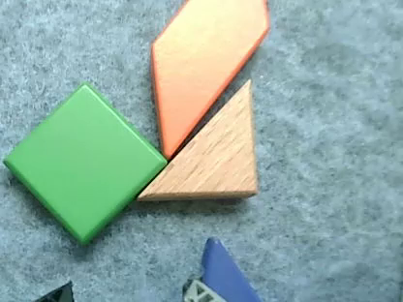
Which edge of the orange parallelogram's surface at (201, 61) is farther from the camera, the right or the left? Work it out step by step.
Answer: Normal (right, down, forward): (0.17, -0.24, -0.96)
Result: The right edge
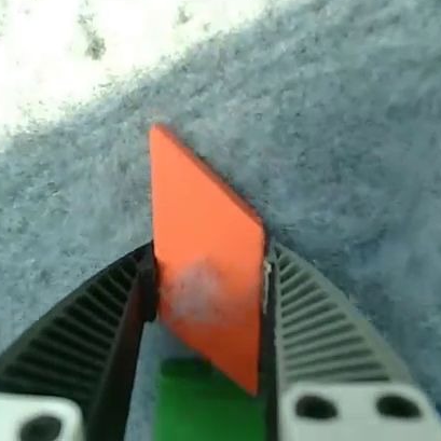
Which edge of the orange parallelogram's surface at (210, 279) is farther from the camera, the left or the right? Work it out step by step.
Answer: Normal (right, down, forward): (-0.14, 0.40, -0.91)
Result: The left edge
